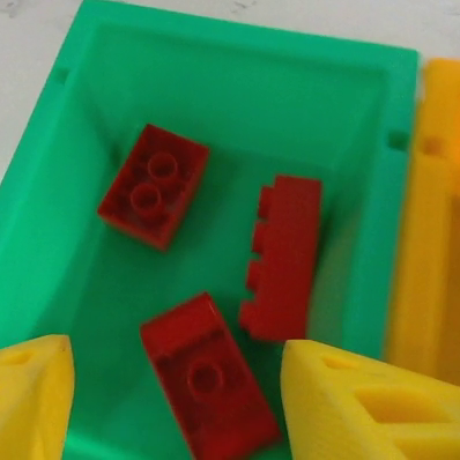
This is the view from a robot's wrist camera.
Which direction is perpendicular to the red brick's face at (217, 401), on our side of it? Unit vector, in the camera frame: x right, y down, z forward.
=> x=-0.06, y=-0.16, z=-0.98
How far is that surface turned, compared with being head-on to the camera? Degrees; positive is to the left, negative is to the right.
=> 5
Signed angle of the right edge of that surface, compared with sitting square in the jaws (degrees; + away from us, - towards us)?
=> -9
